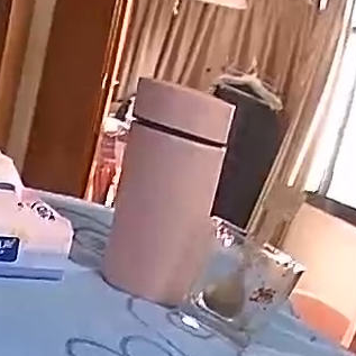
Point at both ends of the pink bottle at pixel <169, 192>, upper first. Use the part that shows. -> <193, 89> and <140, 297>
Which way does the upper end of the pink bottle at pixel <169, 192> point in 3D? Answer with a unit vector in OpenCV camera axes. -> x=0.28, y=-0.95, z=-0.10
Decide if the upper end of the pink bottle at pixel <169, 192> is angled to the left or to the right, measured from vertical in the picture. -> to the right
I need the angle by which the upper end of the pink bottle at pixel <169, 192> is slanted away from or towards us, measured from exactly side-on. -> 8 deg towards us
